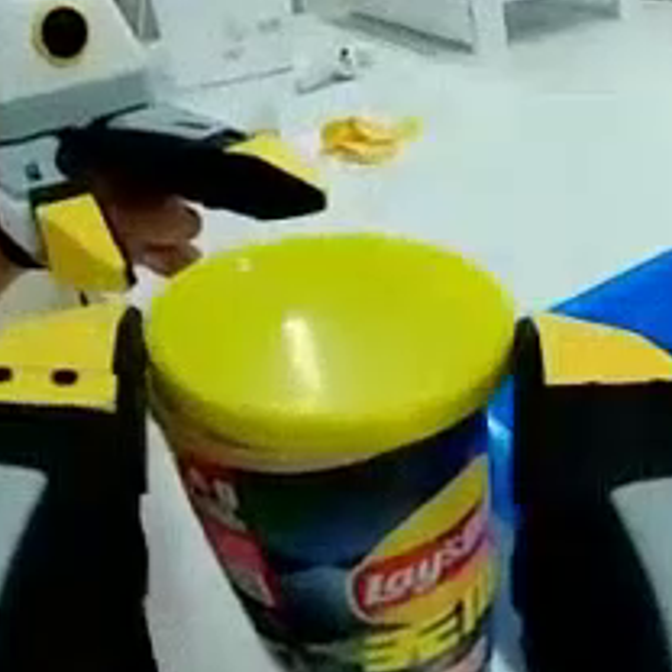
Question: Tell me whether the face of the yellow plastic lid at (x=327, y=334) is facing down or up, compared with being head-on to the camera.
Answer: up

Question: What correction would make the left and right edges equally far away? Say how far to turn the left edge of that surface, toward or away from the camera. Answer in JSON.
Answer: {"turn": "none", "degrees": 0}

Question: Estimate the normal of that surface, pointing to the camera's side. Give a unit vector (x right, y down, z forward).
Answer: x=0.01, y=-0.77, z=-0.64

